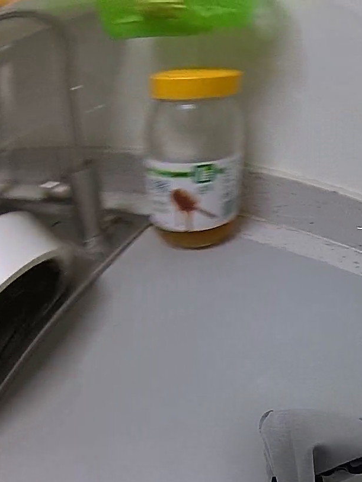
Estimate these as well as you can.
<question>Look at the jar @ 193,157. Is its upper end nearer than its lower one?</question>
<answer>Yes</answer>
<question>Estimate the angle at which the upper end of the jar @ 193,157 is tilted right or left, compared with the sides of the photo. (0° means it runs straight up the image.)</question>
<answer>1° right</answer>
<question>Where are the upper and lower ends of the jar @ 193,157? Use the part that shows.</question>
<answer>197,68 and 193,248</answer>
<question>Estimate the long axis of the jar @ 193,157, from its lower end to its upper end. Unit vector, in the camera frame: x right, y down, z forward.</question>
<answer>x=-0.07, y=-0.90, z=-0.43</answer>
